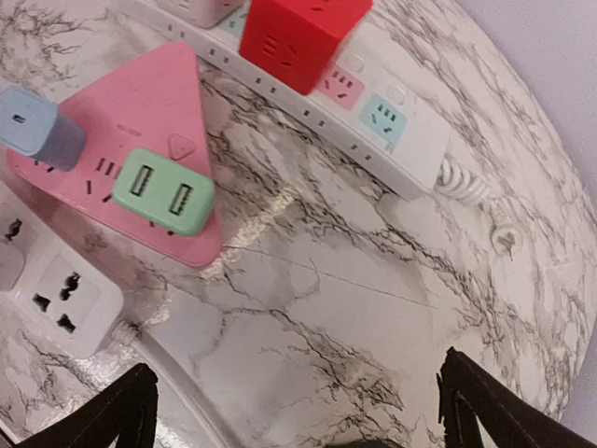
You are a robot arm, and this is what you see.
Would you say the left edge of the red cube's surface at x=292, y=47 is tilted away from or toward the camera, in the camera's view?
Away from the camera
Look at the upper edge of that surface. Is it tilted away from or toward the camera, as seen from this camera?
Toward the camera
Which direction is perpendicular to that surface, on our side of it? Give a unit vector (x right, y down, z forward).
[-0.46, 0.82, -0.33]
